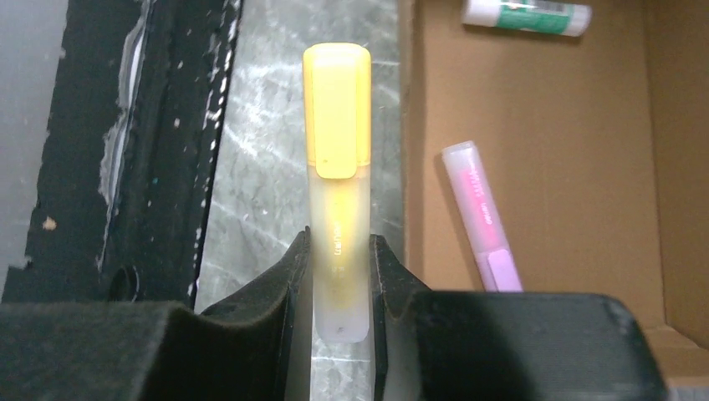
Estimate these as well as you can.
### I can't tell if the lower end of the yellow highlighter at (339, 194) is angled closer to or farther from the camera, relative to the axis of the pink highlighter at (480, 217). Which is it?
Farther from the camera

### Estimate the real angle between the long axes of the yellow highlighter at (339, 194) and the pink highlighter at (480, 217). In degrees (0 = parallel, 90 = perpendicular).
28°

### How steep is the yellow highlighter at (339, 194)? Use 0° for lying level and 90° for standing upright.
21°

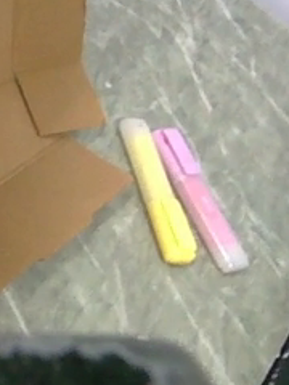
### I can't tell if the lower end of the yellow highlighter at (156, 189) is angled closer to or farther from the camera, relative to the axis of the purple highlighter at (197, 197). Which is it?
Closer to the camera

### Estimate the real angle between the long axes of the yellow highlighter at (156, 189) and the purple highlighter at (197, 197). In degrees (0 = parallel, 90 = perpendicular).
12°

